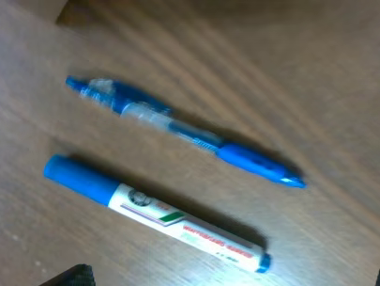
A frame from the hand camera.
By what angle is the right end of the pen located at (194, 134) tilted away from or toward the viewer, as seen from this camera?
4 degrees toward the viewer
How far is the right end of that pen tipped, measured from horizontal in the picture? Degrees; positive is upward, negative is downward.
-26
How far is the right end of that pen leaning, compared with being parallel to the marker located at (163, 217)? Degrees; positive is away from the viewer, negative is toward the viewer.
-2
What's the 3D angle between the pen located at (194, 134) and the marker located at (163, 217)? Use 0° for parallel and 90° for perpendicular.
2 degrees
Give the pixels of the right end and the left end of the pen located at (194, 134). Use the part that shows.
(305, 187) and (69, 73)
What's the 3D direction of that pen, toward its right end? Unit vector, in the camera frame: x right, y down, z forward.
(0.90, 0.43, -0.06)
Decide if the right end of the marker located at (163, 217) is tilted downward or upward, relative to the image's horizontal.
downward
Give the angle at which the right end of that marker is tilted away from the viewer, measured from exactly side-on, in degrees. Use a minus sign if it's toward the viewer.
0
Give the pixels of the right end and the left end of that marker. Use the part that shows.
(269, 266) and (47, 163)
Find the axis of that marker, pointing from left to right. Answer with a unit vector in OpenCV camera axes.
(0.89, 0.45, -0.03)
